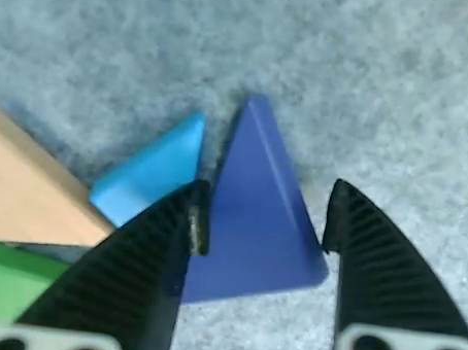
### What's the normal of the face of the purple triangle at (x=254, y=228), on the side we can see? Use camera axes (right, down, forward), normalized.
[-0.39, 0.29, -0.87]

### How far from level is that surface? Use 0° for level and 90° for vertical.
29°.

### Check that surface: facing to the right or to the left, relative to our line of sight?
Left.

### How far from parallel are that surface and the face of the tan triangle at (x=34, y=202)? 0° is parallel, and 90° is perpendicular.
29°.

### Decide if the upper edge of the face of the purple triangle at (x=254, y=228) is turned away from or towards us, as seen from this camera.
Towards.

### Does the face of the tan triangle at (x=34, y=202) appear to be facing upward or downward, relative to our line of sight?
Down.

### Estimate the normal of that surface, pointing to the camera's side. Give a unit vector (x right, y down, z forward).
[0.07, 0.47, -0.88]

